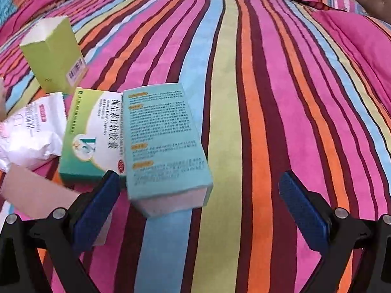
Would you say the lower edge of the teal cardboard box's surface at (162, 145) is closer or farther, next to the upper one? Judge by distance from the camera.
closer
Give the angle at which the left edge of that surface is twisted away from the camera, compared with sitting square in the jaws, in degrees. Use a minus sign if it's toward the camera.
-3
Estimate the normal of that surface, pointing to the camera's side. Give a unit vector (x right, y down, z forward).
x=0.04, y=-0.51, z=-0.86
